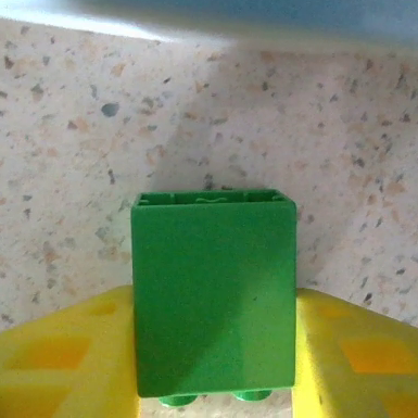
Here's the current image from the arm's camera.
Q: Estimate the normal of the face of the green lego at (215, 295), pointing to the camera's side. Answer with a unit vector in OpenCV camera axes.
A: (0.06, 0.16, -0.99)
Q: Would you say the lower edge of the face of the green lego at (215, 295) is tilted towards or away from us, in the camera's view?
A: Away
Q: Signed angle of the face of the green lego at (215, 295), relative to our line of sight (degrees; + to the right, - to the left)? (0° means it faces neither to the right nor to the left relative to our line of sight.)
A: 5
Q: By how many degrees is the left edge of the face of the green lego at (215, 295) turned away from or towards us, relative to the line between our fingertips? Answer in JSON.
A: {"direction": "towards", "degrees": 5}
